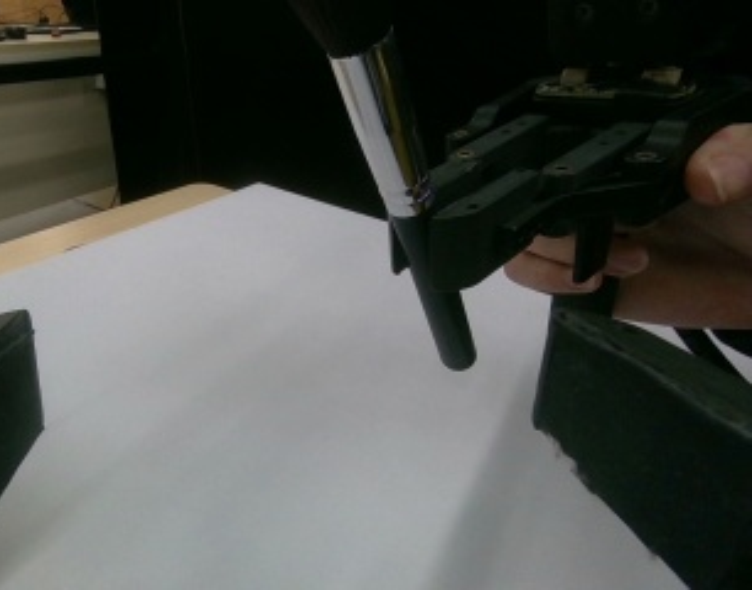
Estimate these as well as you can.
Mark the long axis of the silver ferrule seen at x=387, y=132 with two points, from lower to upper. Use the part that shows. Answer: x=414, y=214 and x=358, y=45
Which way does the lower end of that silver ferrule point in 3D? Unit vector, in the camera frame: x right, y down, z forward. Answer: x=0.27, y=0.62, z=0.73
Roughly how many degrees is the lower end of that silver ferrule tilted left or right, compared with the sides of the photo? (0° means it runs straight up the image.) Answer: Right by 18 degrees
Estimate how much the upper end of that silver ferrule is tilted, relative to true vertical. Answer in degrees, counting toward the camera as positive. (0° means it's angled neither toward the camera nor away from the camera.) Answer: 24
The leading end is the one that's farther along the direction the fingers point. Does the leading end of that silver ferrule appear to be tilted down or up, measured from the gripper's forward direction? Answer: Down
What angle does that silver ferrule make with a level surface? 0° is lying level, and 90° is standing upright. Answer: 58 degrees
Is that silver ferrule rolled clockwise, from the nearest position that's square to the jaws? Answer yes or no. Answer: No
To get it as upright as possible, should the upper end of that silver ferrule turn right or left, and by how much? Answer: Turn it right by 25 degrees
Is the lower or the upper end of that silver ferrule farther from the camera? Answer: Lower
